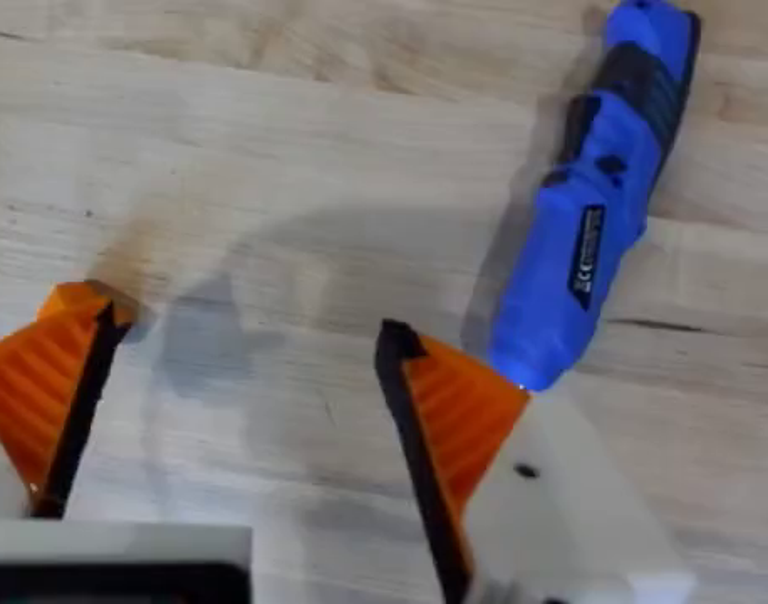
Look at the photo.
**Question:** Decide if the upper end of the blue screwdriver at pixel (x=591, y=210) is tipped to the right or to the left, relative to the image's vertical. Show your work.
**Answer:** Ends: upper (x=670, y=1); lower (x=524, y=387)
Result: To the right.

